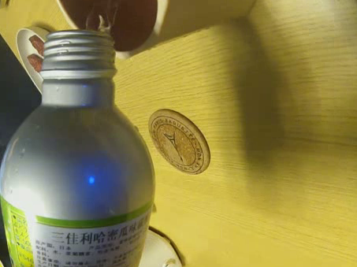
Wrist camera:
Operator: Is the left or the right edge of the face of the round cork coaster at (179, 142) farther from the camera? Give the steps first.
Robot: Normal (right, down, forward): x=-0.63, y=0.50, z=-0.59
Result: left
